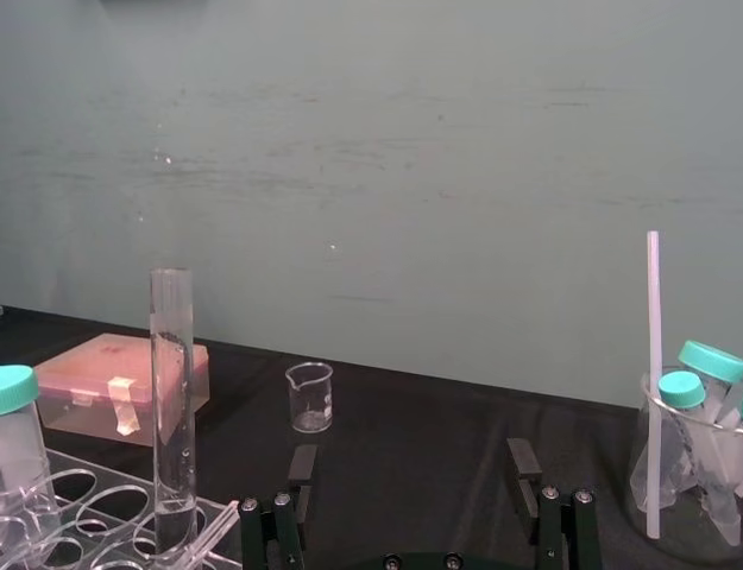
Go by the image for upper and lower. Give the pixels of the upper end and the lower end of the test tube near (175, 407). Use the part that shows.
(174, 268) and (176, 562)
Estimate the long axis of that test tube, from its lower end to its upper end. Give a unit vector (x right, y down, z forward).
[-0.02, -1.00, 0.05]
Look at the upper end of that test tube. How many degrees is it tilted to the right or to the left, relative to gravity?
9 degrees right
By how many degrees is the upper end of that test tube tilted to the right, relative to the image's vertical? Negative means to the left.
-1
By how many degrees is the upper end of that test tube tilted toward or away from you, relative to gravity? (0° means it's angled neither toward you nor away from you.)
20 degrees away
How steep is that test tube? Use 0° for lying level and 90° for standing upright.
68 degrees
